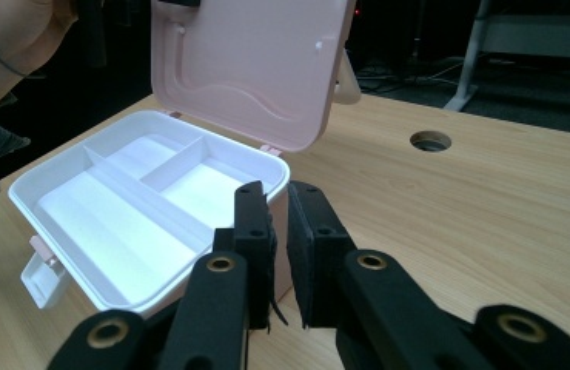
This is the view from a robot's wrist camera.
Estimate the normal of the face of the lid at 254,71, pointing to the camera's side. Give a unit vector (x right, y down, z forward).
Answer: x=-0.55, y=0.29, z=-0.79
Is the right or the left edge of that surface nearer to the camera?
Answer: the right edge
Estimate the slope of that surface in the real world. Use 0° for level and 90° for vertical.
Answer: 69 deg
